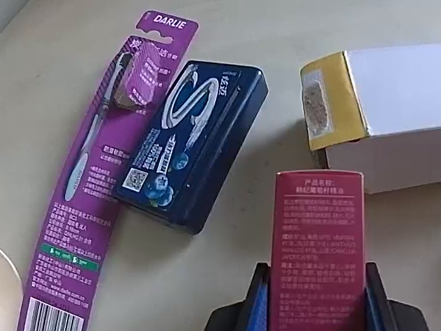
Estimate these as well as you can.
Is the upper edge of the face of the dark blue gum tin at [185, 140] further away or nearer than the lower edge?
Further away
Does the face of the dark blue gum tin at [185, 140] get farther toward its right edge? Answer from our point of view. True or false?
False
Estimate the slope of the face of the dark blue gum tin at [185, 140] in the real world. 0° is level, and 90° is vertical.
3°
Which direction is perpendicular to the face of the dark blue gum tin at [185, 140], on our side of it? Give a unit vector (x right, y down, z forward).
(-0.33, -0.46, -0.82)
